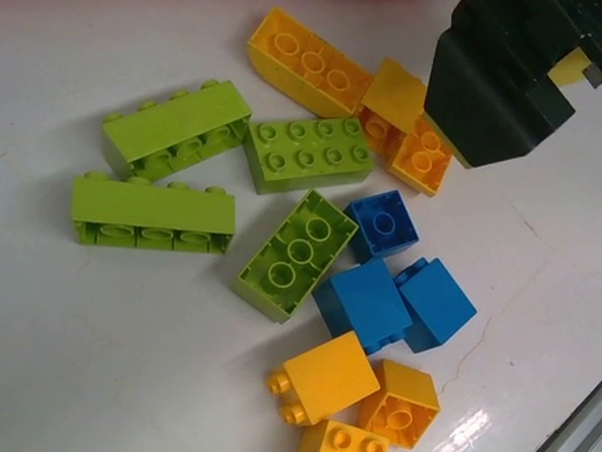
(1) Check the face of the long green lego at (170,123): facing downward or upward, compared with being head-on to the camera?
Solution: Up
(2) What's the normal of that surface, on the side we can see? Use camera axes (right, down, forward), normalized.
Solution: x=0.27, y=-0.35, z=-0.90
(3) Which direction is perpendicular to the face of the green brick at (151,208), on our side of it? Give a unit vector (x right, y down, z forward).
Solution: x=0.27, y=-0.31, z=-0.91
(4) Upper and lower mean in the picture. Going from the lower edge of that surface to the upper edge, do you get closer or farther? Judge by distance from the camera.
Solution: Farther
